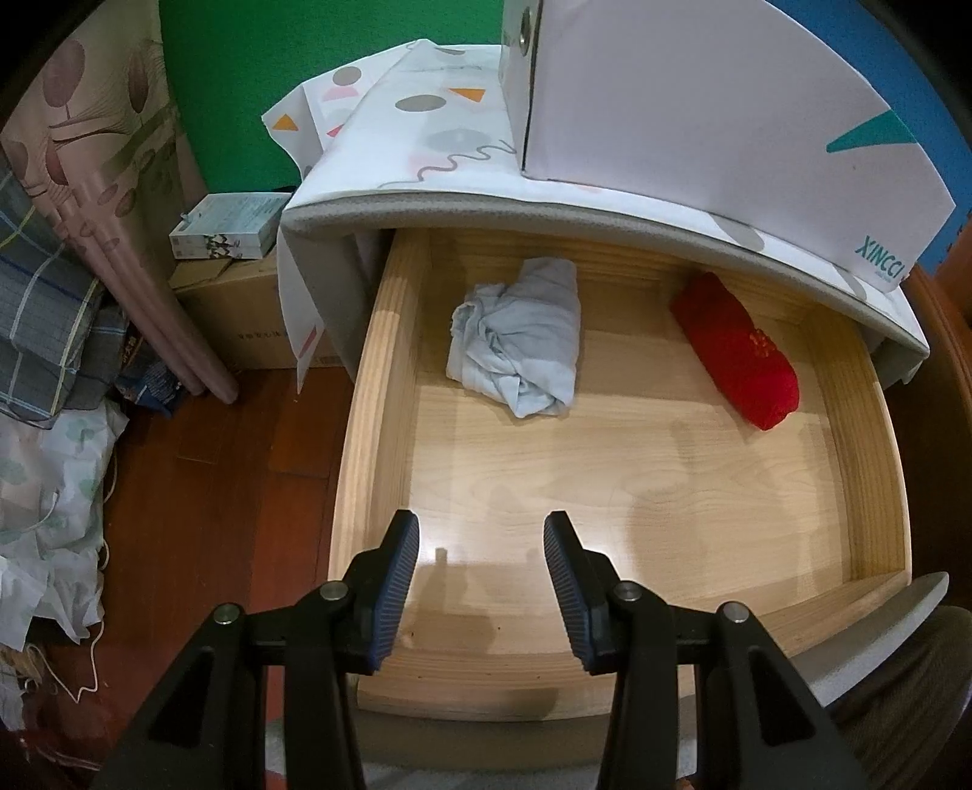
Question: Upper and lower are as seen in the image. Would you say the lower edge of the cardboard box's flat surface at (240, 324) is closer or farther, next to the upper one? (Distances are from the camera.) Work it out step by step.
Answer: Normal (right, down, forward): (0.02, 0.89, -0.46)
Result: farther

